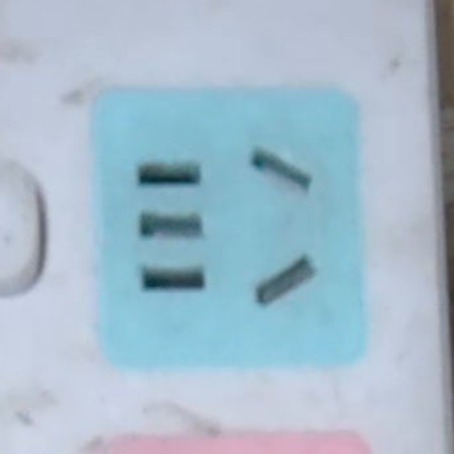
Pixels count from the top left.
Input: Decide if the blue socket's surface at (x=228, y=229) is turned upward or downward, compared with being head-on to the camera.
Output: up
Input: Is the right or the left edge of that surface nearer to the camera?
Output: left
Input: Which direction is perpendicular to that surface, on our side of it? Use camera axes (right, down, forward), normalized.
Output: x=0.12, y=-0.60, z=-0.79
